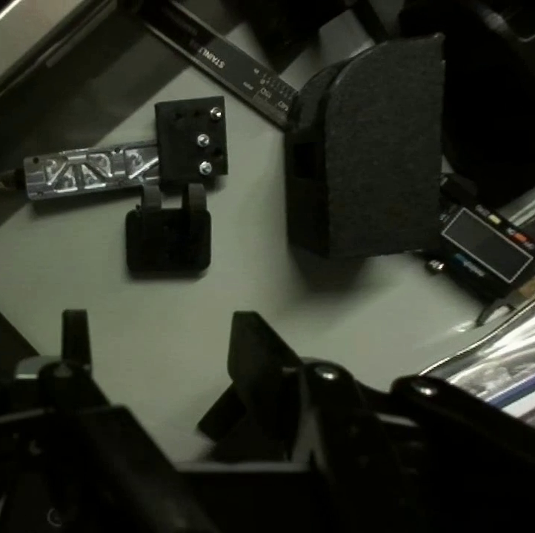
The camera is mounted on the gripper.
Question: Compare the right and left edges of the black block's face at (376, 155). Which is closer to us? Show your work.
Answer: Normal (right, down, forward): [0.31, 0.22, -0.92]
Result: left

